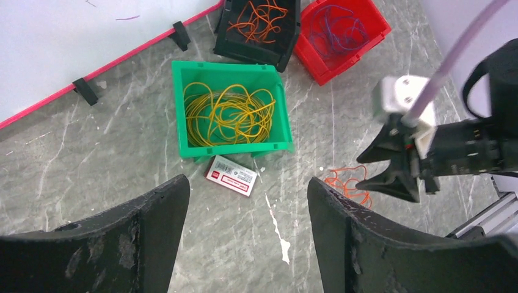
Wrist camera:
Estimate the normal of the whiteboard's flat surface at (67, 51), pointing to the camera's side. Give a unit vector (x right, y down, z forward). (0.65, 0.38, -0.66)
